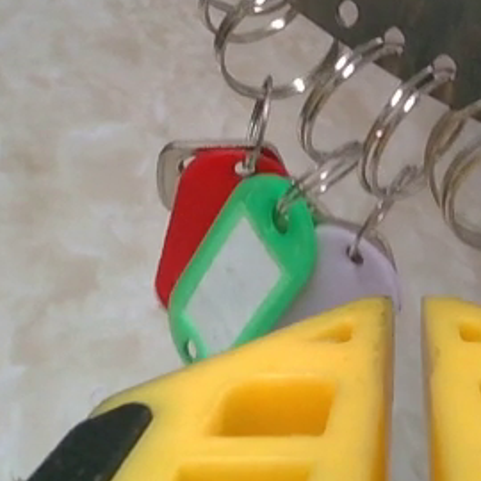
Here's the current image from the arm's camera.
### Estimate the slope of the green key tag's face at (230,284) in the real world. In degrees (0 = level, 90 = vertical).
86°

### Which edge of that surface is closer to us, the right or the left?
right

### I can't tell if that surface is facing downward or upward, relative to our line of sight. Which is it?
down

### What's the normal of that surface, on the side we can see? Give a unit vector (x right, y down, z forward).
x=-0.79, y=0.18, z=-0.58

